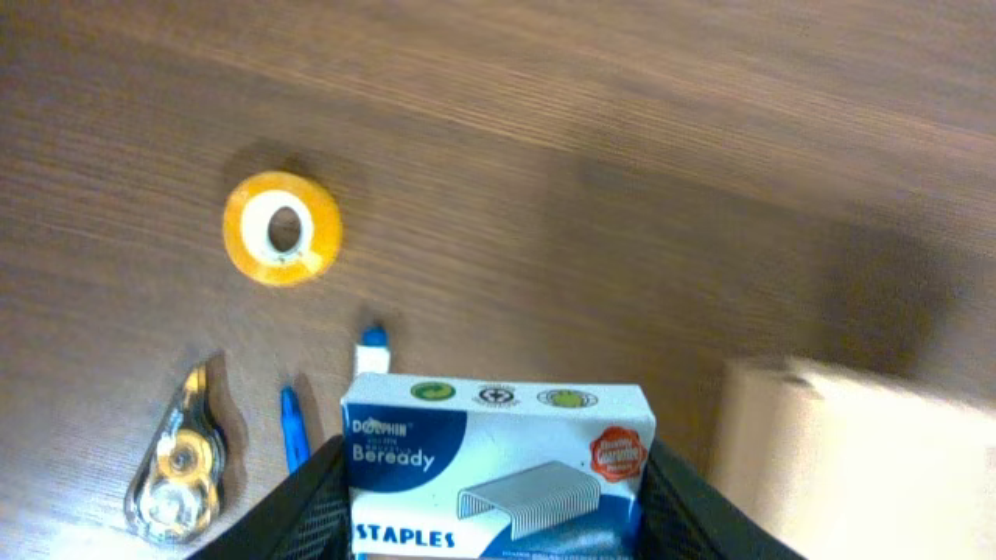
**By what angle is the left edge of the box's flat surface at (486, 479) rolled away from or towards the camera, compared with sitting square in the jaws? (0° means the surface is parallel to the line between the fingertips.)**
Away by 3°.

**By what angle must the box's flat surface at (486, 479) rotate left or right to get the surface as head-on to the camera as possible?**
Turn it right by 6°.

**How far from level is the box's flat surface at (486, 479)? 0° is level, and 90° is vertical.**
7°.

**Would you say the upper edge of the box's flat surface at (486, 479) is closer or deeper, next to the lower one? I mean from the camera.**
Closer.

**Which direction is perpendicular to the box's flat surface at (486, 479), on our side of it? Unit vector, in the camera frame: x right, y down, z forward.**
x=-0.06, y=0.19, z=-0.98

